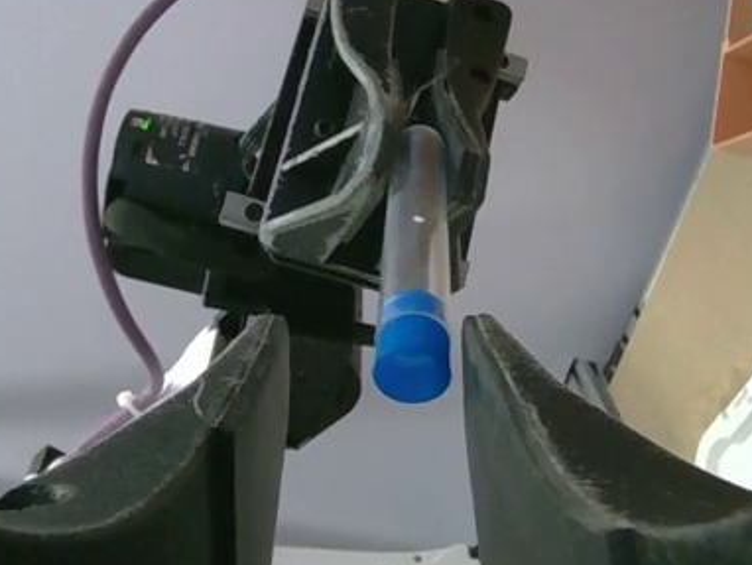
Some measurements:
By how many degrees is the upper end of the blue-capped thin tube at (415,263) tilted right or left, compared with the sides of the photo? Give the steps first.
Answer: Ends: upper (421,126); lower (409,401)
Result: right by 3 degrees
